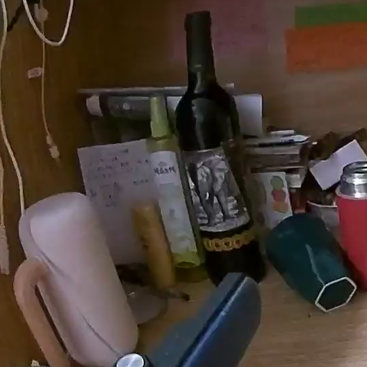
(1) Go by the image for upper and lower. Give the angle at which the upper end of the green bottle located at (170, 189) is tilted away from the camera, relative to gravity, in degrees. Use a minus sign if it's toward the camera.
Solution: 2
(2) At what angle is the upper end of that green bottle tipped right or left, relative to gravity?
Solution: right by 2 degrees
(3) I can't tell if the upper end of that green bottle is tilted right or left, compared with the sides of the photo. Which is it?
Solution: left
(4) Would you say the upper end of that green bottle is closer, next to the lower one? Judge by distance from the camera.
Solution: yes
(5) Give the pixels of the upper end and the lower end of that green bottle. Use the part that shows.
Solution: (156, 95) and (193, 281)
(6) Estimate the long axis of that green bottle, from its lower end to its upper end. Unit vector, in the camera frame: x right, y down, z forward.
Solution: (-0.18, -0.96, -0.23)
